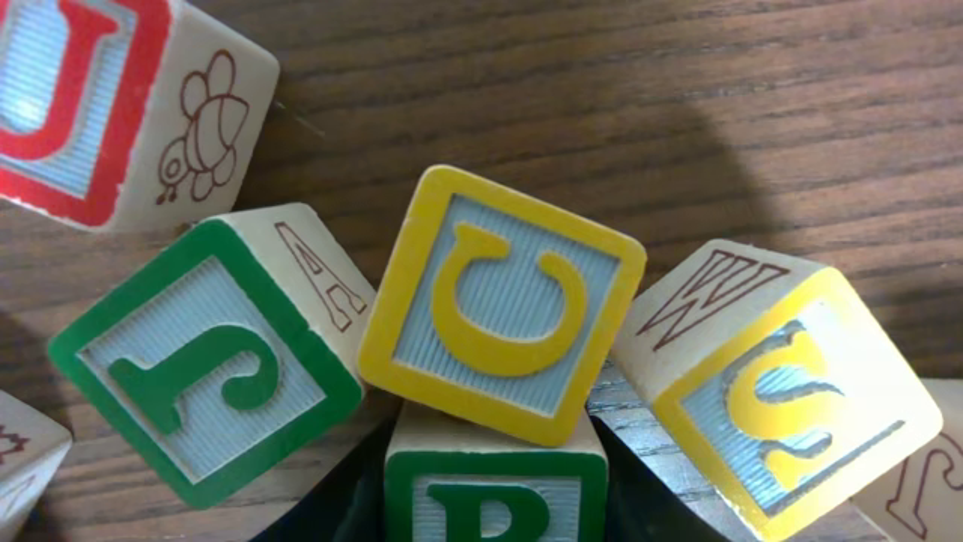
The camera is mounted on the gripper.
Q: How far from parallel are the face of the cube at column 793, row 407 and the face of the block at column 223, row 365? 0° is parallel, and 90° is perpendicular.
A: 1°
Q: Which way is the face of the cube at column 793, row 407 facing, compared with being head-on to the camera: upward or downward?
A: down
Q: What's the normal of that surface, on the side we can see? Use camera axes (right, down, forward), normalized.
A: x=-0.01, y=0.19, z=-0.98
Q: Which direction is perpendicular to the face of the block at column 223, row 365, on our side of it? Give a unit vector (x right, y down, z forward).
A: x=0.01, y=0.18, z=-0.98
